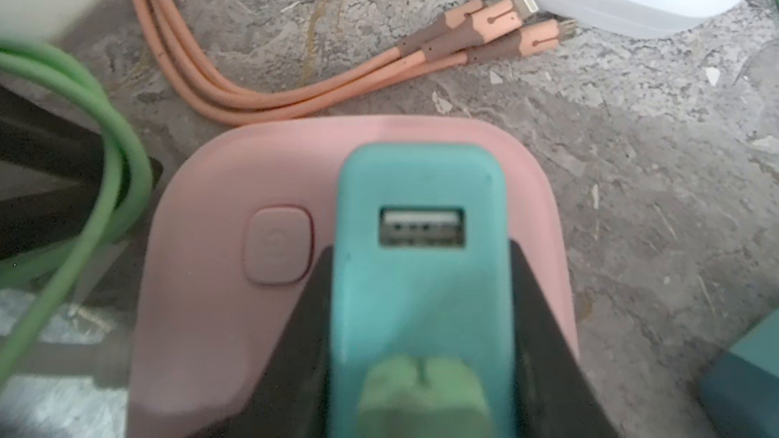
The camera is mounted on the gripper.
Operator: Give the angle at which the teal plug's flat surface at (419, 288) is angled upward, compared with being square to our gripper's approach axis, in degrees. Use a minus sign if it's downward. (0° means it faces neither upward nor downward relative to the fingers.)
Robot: 45
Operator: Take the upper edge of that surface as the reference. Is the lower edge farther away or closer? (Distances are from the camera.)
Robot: Farther away.
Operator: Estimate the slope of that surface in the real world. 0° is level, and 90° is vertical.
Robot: 10 degrees.
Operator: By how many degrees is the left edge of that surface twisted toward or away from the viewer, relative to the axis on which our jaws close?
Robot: 4 degrees away from the viewer.
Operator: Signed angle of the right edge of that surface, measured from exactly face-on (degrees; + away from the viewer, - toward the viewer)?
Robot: -1
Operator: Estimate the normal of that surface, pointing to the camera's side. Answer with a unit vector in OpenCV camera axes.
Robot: [-0.08, 0.09, -0.99]
